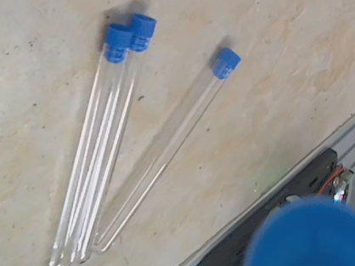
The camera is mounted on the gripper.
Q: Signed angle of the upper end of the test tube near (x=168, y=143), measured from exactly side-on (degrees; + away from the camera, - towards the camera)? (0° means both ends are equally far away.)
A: 3
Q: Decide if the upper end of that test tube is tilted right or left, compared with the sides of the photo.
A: right
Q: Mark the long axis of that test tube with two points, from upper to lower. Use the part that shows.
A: (x=231, y=50) and (x=96, y=248)
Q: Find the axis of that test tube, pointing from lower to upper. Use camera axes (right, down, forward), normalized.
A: (0.59, -0.80, 0.08)
